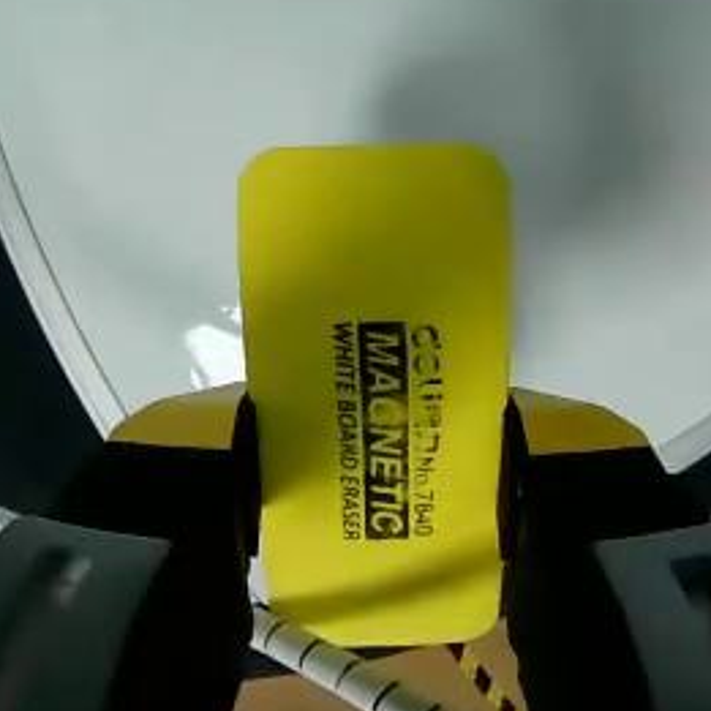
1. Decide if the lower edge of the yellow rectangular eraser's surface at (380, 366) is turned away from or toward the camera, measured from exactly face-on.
away from the camera
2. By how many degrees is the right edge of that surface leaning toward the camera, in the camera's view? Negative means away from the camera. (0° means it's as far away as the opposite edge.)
-2
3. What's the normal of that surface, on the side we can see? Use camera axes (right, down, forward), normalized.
x=-0.01, y=0.23, z=-0.97
